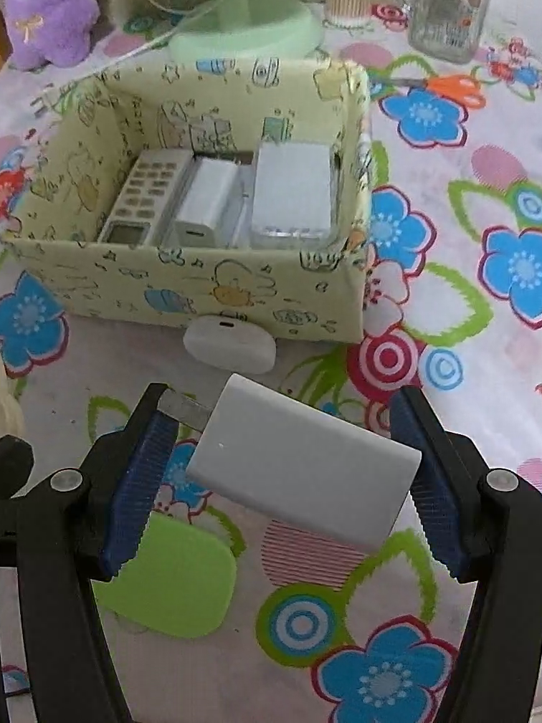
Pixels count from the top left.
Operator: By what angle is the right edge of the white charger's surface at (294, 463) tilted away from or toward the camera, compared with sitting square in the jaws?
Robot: Toward the camera by 1°.
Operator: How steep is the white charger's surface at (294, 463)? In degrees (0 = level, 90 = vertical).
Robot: 6°.
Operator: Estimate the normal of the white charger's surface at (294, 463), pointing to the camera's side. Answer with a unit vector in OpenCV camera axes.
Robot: x=-0.03, y=-0.21, z=-0.98
